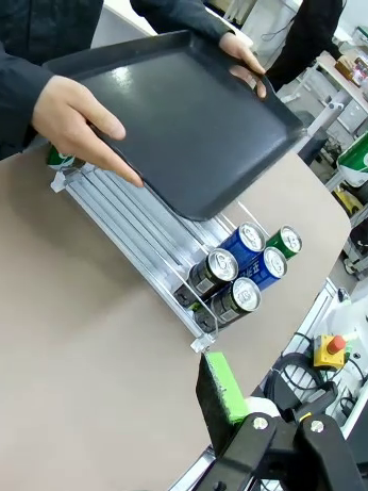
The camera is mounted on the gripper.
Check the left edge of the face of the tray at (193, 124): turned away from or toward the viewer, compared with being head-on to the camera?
toward the viewer

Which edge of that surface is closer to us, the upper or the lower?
the lower edge

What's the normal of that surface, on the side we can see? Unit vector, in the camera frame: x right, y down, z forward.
x=0.42, y=-0.47, z=-0.78

